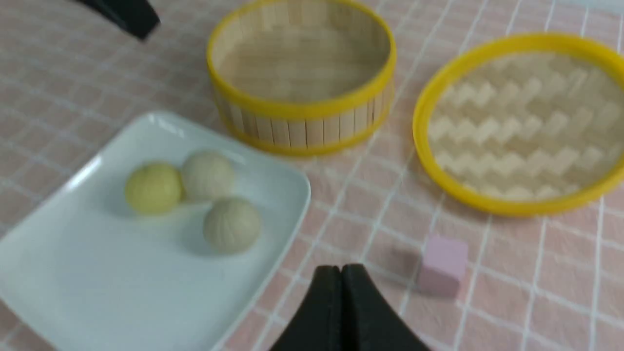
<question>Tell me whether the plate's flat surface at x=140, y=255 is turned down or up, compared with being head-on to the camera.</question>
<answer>Up</answer>
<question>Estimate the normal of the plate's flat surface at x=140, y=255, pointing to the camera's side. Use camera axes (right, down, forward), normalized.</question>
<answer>(-0.06, -0.63, -0.77)</answer>
